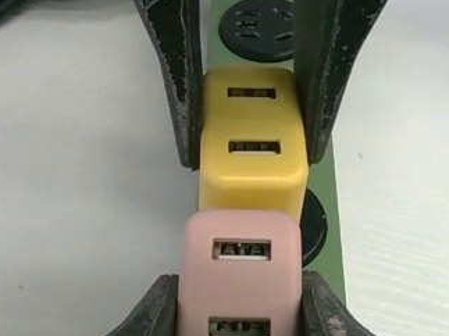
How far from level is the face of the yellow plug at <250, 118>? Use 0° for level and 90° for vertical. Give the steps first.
Normal (right, down, forward): [0.00, -0.57, -0.82]
Up: [0.01, -0.60, -0.80]
Result: 2°

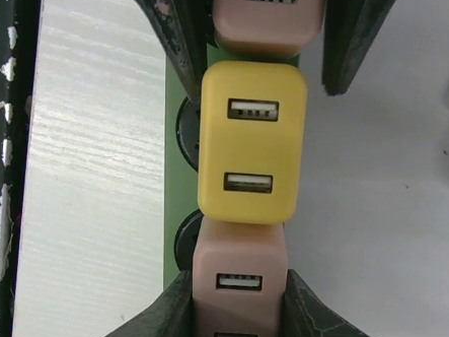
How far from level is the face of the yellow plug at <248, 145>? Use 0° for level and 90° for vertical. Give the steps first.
Normal (right, down, forward): [-0.06, 0.15, -0.99]
Up: [-0.06, 0.17, -0.98]
Result: 1°

